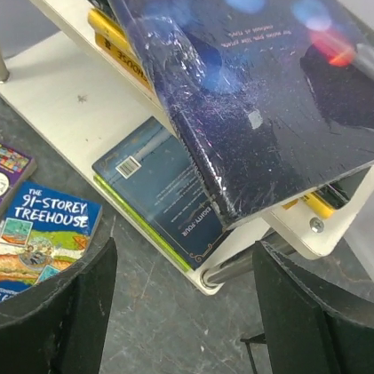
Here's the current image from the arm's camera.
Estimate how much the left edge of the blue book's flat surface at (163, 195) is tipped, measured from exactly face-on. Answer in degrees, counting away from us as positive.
-7
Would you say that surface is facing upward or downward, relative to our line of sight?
upward
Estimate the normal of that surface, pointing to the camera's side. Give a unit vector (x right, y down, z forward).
[0.17, -0.32, -0.93]
